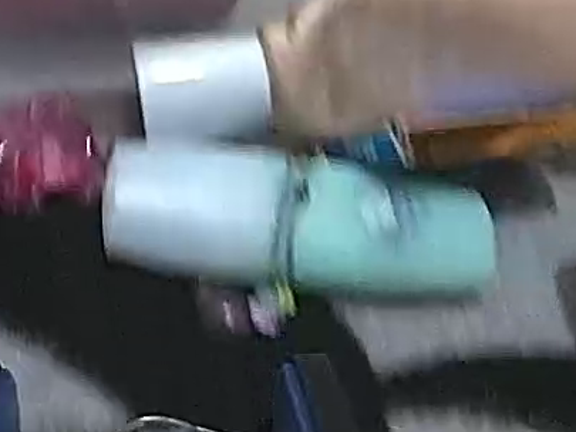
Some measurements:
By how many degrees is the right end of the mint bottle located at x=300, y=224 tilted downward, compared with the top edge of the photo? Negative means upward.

7

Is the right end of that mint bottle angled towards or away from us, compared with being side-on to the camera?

Away.

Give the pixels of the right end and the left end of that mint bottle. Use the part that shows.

x=498, y=248 and x=102, y=199

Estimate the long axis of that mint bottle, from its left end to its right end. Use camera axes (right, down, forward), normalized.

[0.95, 0.12, 0.29]

